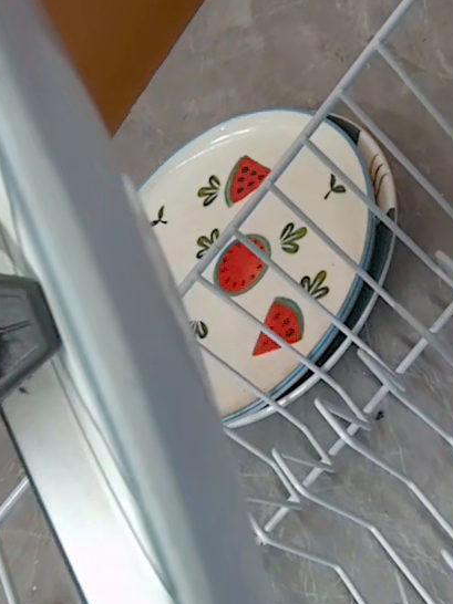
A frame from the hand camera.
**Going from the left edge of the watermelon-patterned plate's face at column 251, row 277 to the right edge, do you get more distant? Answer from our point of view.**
no

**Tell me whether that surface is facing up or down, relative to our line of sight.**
up

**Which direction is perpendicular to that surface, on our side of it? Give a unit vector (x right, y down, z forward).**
(-0.56, -0.45, -0.69)

